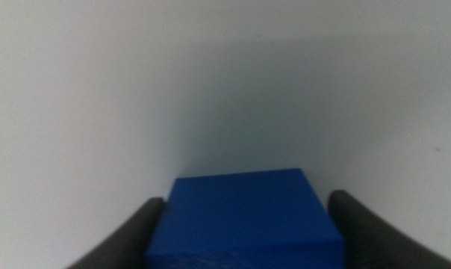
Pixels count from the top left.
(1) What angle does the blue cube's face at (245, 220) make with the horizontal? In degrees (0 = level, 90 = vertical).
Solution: 82°.
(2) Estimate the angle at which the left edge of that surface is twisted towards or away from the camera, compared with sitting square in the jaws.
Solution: 1° towards.
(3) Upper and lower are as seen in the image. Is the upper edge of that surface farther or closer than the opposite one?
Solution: Farther.
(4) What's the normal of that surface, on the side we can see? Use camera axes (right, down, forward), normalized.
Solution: (-0.03, -0.94, -0.33)
